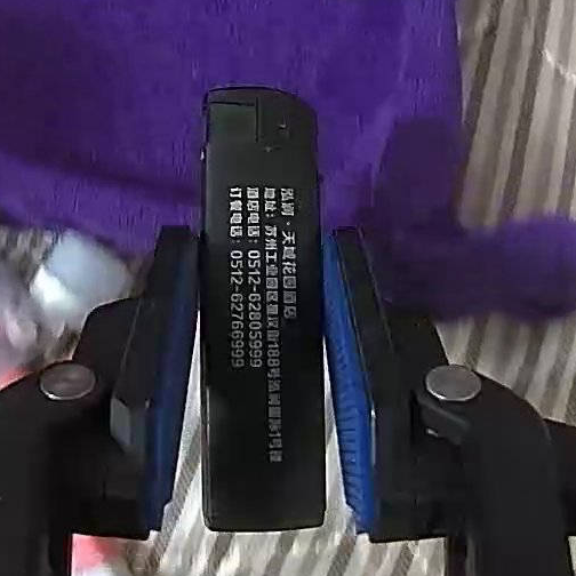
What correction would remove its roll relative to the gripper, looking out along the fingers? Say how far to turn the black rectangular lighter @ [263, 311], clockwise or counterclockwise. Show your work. Ends: upper [256, 87]; lower [271, 532]
Axis, lower to upper (right, down, forward): [-0.04, -1.00, 0.06]
Fingers: [-0.04, -0.54, 0.84]
Result: turn it clockwise by 2°
